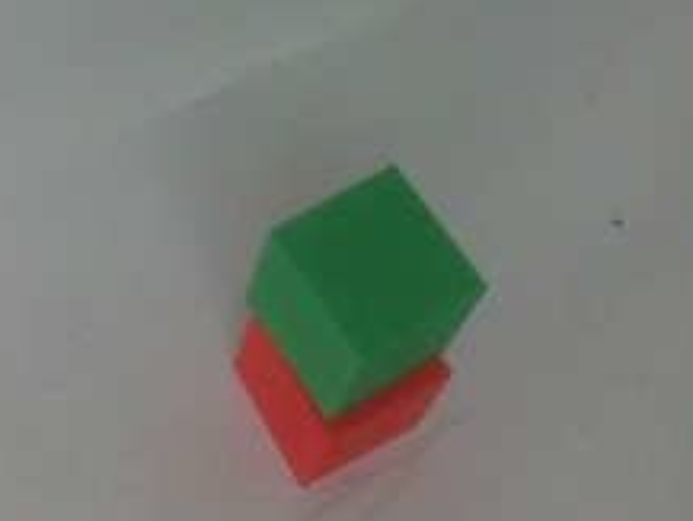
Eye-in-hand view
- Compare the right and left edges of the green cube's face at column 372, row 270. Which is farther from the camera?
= Right.
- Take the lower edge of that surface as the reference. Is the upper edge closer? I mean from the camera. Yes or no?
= No.
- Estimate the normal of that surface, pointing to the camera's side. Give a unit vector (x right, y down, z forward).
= (0.14, -0.38, -0.91)
